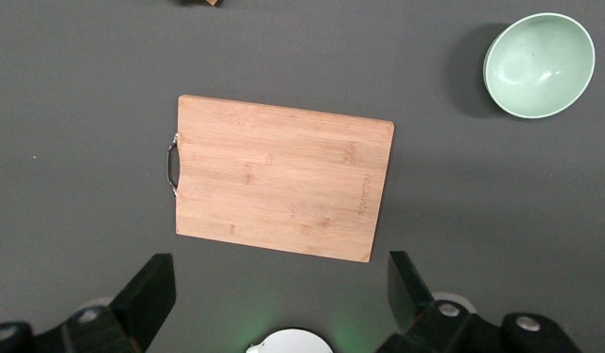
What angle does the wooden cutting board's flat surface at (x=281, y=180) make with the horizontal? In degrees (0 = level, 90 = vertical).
1°.
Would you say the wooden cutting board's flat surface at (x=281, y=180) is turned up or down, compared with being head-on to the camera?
Down.
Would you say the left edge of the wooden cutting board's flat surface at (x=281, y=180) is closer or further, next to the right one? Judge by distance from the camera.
Further.
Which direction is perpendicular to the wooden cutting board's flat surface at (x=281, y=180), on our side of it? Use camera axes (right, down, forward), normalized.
x=-0.09, y=0.35, z=-0.93
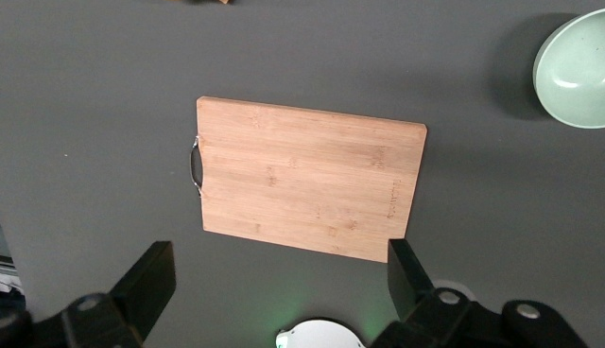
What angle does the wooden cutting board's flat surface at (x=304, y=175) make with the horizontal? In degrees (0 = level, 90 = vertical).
1°.
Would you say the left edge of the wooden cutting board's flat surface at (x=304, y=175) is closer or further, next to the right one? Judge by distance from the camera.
Further.
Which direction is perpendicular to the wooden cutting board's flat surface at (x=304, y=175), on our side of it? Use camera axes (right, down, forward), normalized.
x=-0.19, y=0.48, z=-0.86
